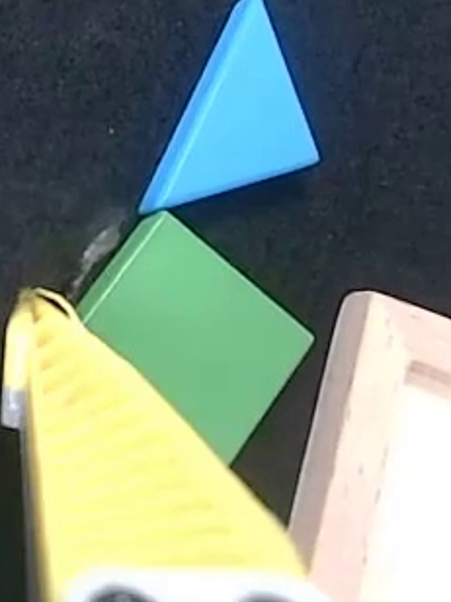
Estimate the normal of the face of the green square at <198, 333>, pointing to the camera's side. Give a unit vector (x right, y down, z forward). x=0.45, y=-0.04, z=-0.89
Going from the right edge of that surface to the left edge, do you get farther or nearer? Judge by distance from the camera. nearer
